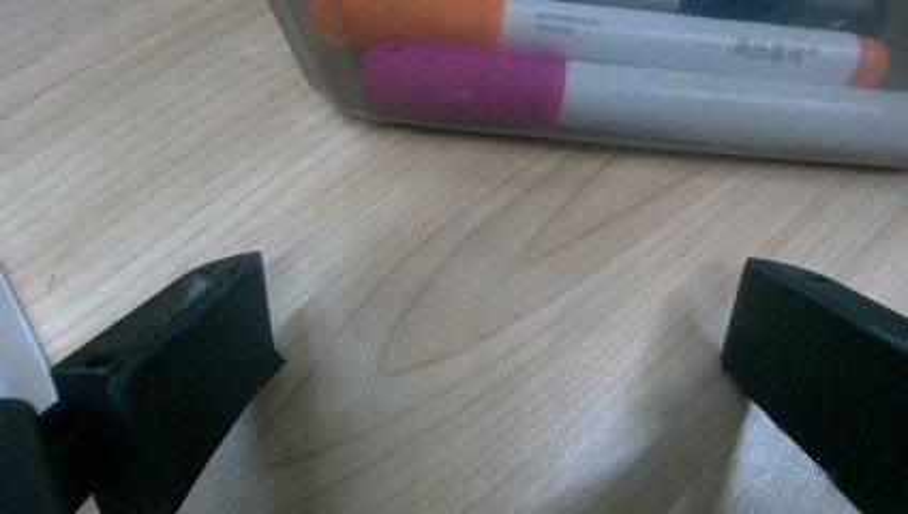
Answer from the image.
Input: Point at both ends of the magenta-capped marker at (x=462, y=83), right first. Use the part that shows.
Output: (x=563, y=93) and (x=360, y=73)
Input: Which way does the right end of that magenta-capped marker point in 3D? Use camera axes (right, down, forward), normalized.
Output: (0.99, 0.12, -0.06)
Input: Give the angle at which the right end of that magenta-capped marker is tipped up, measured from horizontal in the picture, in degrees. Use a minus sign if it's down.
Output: -5
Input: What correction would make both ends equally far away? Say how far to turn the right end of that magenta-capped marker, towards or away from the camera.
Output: turn it 5° away from the camera
